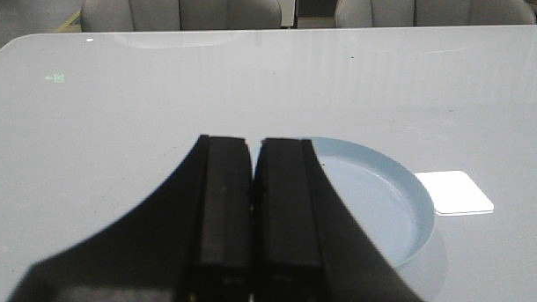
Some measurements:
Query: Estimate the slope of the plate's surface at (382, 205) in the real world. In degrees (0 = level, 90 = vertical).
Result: 1 degree
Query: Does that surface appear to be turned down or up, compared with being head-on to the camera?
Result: up
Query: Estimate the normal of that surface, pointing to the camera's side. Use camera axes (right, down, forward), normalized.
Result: [0.02, -0.85, -0.53]
